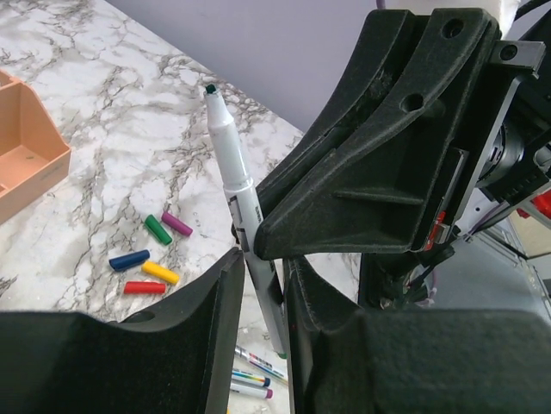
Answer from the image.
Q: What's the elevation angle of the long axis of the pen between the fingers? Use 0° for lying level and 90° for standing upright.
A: 50°
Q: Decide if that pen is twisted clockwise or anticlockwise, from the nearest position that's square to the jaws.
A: Anticlockwise
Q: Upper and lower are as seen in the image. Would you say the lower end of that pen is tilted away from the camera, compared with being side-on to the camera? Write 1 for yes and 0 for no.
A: 1
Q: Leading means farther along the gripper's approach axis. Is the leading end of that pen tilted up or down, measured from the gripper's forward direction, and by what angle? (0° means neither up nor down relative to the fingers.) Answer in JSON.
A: {"direction": "up", "degrees": 75}
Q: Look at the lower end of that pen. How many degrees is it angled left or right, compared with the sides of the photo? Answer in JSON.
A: {"direction": "right", "degrees": 15}
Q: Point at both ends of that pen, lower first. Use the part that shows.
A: <284, 356> and <210, 84>
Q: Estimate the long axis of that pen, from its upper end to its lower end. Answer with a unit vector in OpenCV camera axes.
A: [0.17, 0.81, 0.56]
